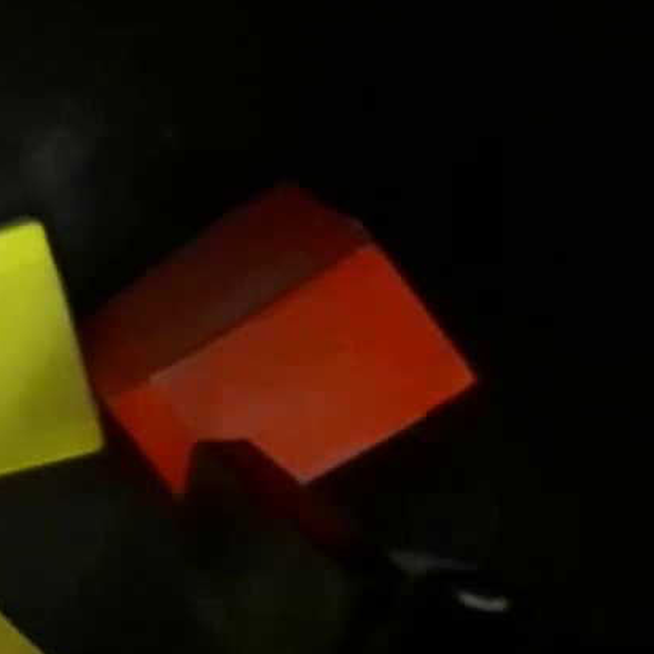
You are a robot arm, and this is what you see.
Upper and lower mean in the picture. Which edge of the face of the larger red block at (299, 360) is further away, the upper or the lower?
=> The lower edge.
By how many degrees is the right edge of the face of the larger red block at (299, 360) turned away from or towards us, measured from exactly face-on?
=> 16° away from us.
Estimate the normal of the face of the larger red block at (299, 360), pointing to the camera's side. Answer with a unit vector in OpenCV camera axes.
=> (0.29, 0.15, -0.94)
